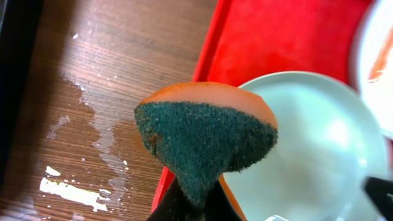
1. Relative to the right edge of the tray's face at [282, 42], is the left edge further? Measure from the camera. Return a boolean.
False
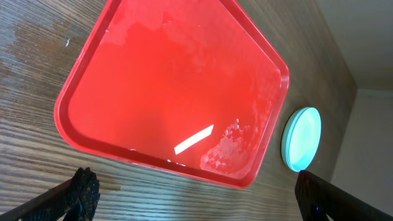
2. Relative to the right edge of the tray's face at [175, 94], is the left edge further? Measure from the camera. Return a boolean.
False
